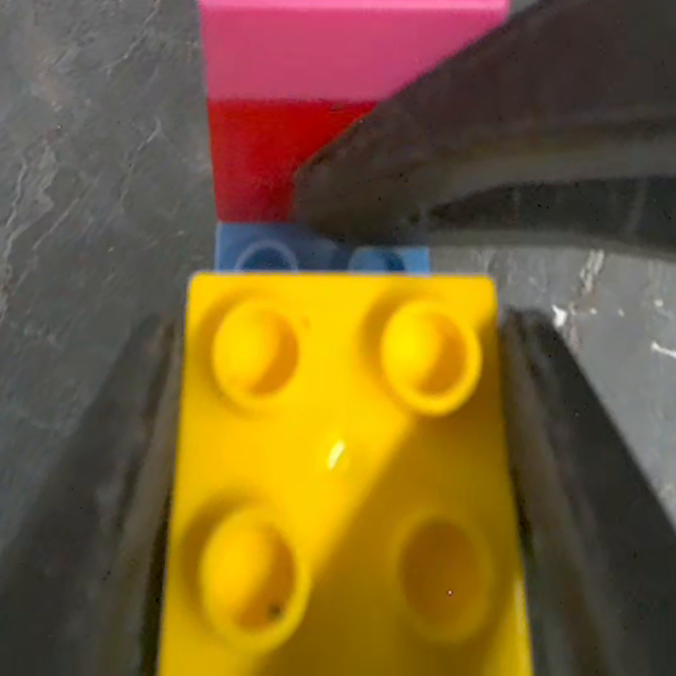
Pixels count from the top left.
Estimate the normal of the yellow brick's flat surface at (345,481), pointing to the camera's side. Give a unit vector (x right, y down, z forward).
[0.05, -0.18, -0.98]
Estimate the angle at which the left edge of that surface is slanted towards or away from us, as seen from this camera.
3° towards us
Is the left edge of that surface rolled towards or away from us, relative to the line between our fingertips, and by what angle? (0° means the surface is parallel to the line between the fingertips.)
3° towards us
